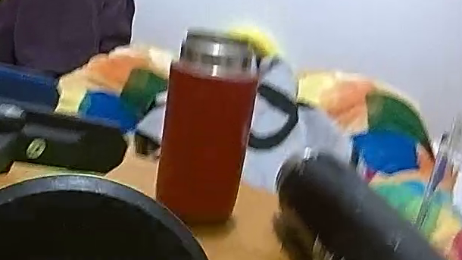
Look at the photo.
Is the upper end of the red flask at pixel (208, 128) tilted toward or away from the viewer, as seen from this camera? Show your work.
Ends: upper (219, 33); lower (192, 224)
Axis, lower to upper (right, down, forward): [0.16, -0.95, -0.27]
Result: toward

